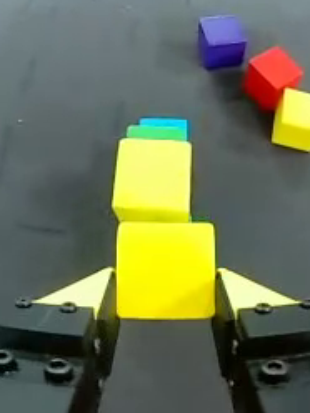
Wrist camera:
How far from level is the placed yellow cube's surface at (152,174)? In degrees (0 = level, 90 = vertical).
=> 1 degree
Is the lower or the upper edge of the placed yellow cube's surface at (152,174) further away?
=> upper
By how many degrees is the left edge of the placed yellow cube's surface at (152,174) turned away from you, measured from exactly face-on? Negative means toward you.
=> 3
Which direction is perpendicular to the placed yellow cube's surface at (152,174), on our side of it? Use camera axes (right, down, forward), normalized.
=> x=-0.04, y=-0.31, z=-0.95
